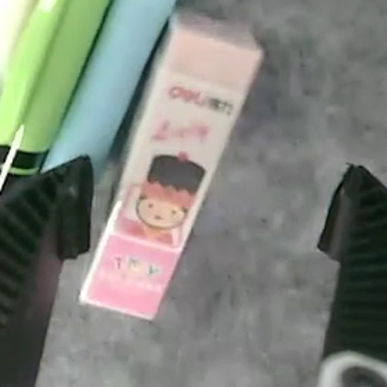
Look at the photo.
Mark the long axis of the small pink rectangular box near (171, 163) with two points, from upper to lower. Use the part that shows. (223, 19) and (116, 316)
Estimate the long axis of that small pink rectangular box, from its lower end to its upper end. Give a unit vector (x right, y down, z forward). [0.33, -0.84, -0.42]
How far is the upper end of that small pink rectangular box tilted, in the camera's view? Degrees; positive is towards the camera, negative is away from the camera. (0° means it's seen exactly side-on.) 25
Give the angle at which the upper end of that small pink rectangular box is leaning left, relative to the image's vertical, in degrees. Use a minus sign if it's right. -20
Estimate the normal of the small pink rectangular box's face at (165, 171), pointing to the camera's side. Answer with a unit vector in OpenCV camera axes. [0.11, 0.48, -0.87]
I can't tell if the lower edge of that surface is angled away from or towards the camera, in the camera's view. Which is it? Away from the camera
